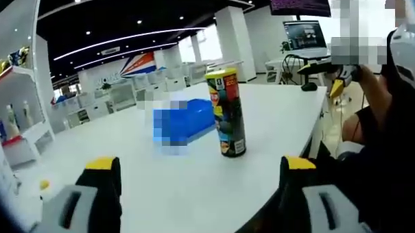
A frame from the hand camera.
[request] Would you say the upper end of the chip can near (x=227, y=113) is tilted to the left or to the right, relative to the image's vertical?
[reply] To the left
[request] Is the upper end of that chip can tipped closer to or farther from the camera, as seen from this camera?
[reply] Closer to the camera
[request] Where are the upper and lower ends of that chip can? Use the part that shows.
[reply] (x=217, y=71) and (x=236, y=156)
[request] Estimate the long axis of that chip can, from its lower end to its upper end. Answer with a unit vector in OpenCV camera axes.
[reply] (-0.25, -0.90, -0.35)
